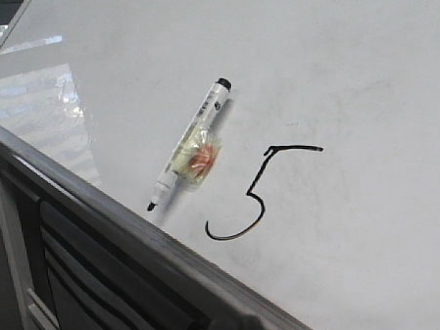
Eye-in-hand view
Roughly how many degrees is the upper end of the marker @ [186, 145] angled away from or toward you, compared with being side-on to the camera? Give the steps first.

Ends: upper [225, 79]; lower [147, 210]
Axis, lower to upper (right, down, forward): (0.50, -0.84, 0.21)
Result: Away from me by 12 degrees

